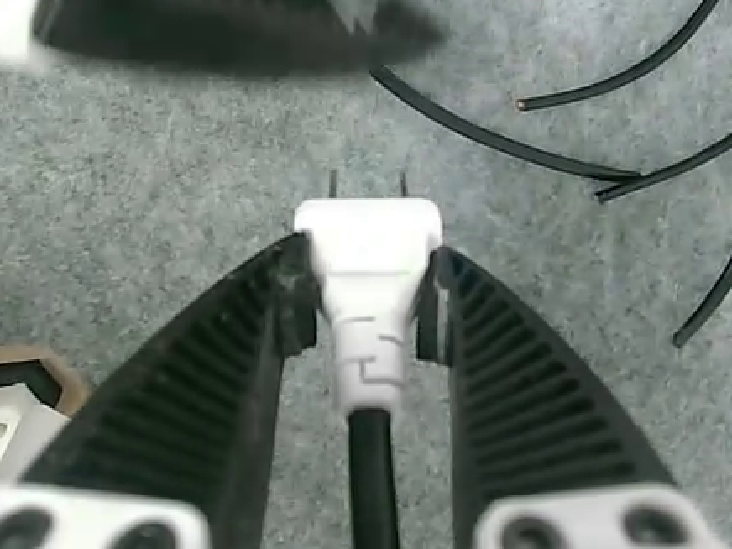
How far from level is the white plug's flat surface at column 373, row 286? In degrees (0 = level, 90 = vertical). 46 deg
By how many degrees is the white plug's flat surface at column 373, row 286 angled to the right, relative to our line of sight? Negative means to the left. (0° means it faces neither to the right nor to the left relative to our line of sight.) -6
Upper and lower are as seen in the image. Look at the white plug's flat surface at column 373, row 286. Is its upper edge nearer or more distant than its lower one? more distant
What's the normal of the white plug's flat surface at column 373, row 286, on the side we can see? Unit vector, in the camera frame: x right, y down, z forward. [-0.11, -0.38, -0.92]
